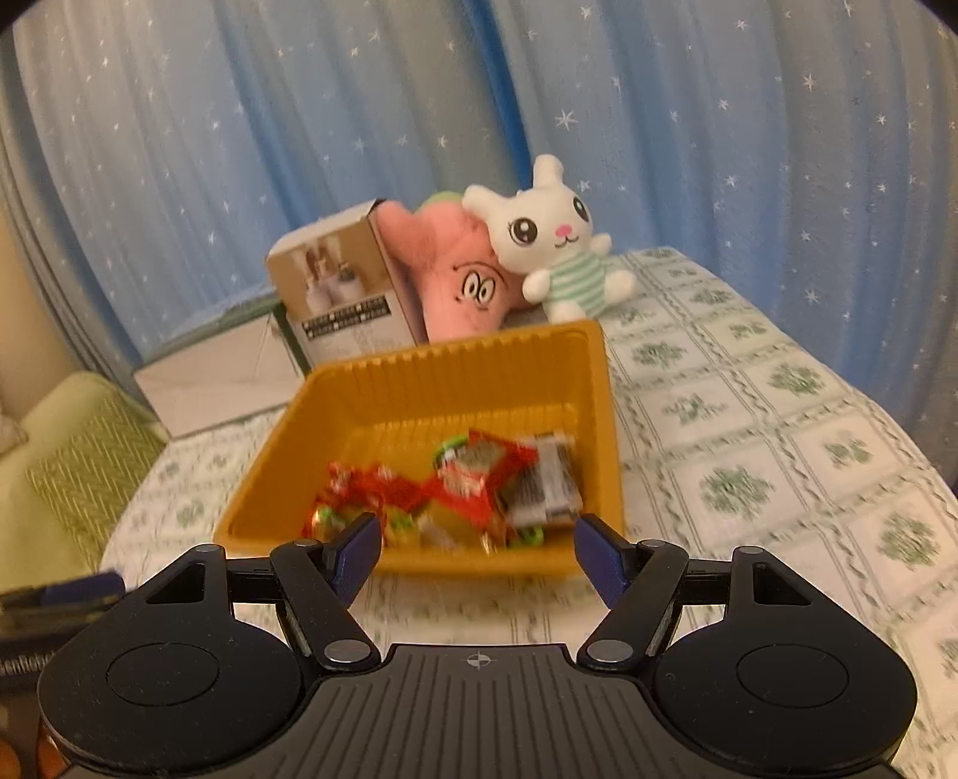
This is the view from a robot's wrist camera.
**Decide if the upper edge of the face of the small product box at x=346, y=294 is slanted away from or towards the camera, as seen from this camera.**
towards the camera

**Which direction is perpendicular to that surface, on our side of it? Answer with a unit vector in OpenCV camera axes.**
[0.03, 0.53, -0.85]

